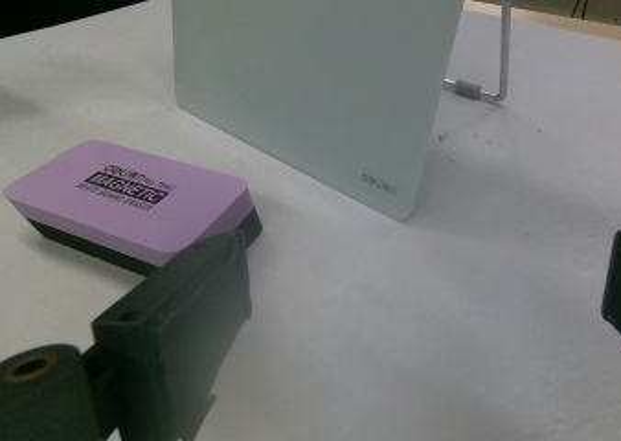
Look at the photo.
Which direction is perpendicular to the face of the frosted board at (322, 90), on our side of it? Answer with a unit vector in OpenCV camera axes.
(-0.72, 0.27, -0.64)

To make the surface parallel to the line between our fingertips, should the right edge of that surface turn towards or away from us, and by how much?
Turn it 36 degrees away from us

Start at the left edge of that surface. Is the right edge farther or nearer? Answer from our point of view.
Nearer

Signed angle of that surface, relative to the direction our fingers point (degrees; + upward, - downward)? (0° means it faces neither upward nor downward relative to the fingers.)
-1

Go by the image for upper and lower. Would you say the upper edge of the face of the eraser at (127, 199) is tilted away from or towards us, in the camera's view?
Away

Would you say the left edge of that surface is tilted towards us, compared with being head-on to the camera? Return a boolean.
False

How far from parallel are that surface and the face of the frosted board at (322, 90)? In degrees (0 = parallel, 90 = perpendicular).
68 degrees

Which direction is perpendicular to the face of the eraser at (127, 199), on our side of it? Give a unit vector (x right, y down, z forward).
(-0.17, -0.71, -0.68)

